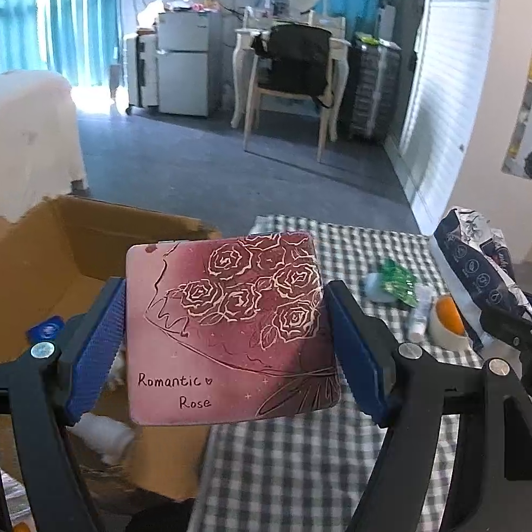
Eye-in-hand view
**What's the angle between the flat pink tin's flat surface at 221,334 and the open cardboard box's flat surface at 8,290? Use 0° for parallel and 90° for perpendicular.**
82°

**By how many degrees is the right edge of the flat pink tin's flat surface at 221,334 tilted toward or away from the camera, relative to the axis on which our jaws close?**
2° toward the camera

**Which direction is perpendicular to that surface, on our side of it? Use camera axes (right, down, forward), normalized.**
[0.08, -0.32, -0.94]

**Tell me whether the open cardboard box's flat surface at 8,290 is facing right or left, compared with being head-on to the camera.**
right

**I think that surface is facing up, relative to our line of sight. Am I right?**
no

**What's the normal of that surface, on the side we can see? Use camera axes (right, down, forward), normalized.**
[0.99, 0.10, -0.09]

